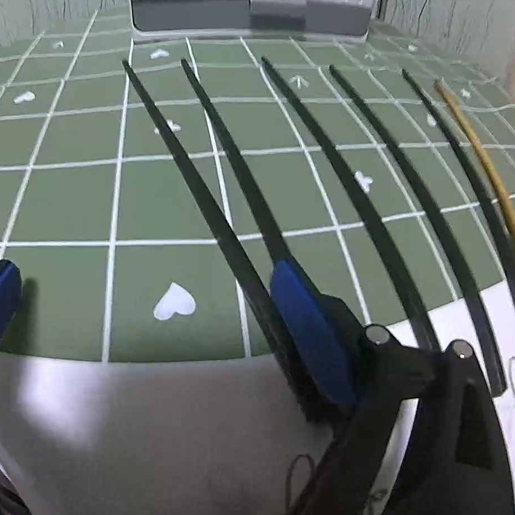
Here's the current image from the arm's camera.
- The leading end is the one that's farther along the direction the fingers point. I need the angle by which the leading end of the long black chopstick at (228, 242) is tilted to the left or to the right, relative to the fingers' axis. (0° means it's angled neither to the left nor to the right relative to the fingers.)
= 18° to the left
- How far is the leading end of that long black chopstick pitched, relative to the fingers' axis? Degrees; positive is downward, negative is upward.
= -27
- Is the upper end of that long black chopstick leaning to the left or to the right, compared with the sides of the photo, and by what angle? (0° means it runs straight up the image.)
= 29° to the left
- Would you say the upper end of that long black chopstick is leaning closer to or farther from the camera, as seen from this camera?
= farther from the camera
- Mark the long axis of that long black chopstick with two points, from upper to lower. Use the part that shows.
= (122, 60) and (322, 425)
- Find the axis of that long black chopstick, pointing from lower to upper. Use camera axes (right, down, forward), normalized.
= x=-0.47, y=-0.79, z=0.40
